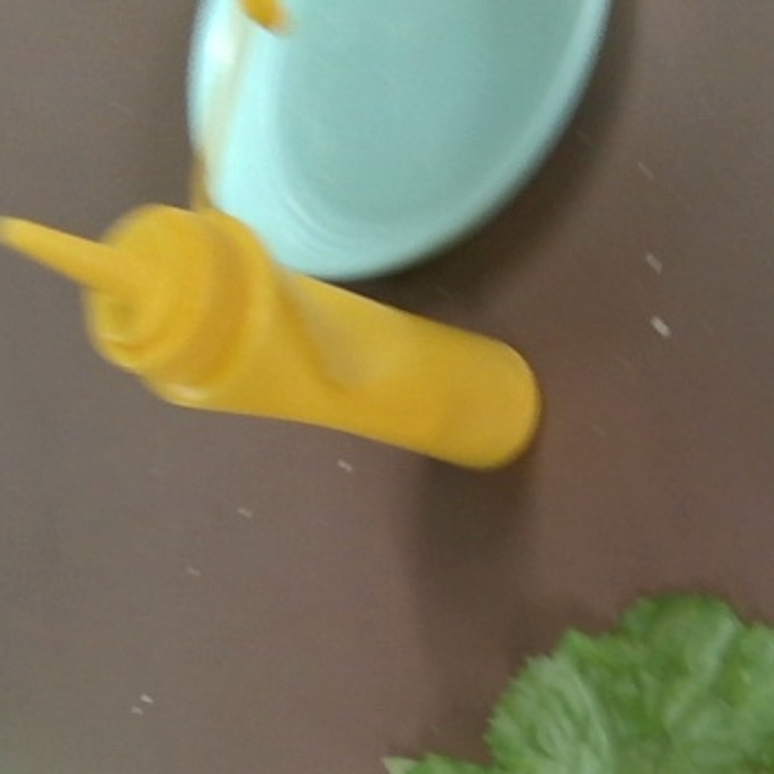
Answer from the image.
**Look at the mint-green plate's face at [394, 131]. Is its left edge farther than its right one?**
yes

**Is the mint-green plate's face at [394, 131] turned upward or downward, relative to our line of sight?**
upward

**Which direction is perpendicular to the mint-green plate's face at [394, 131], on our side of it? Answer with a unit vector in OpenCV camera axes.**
(-0.63, -0.22, -0.74)

